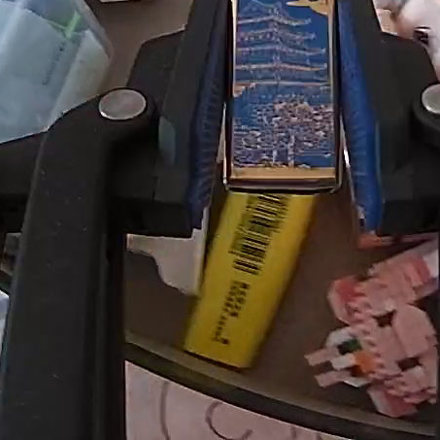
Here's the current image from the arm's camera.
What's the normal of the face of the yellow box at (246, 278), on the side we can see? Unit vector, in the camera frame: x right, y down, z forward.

[-0.05, -0.05, -1.00]

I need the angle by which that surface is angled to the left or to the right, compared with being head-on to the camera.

Left by 1 deg

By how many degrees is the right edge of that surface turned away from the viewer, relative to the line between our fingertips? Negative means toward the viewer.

2

